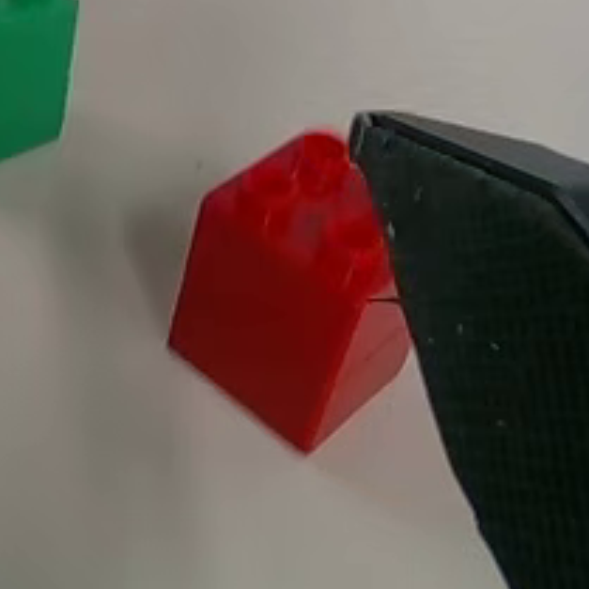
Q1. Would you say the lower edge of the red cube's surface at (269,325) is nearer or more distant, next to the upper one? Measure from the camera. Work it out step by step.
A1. Normal (right, down, forward): [-0.56, 0.42, -0.71]
Result: More distant.

